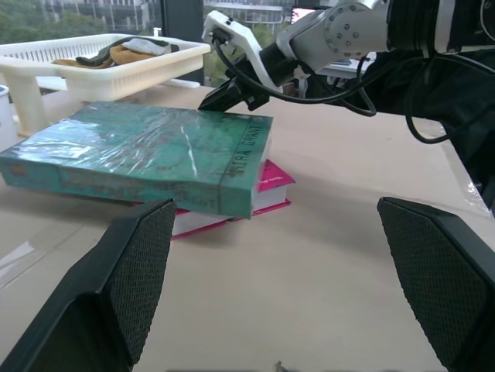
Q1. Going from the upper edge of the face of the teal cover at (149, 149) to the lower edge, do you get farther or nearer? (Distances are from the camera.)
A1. Nearer

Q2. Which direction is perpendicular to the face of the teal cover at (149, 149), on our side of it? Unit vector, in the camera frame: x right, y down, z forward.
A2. x=0.05, y=-0.84, z=-0.55

